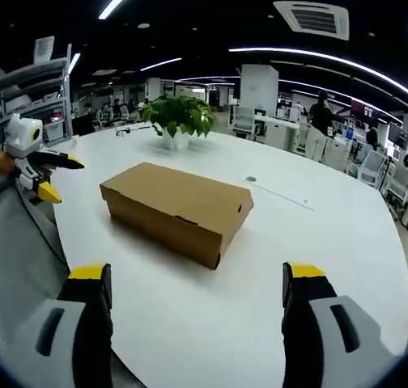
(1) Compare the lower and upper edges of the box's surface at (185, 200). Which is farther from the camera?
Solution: Upper
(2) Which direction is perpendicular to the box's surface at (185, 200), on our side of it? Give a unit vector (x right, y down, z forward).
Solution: (0.04, -0.86, -0.51)
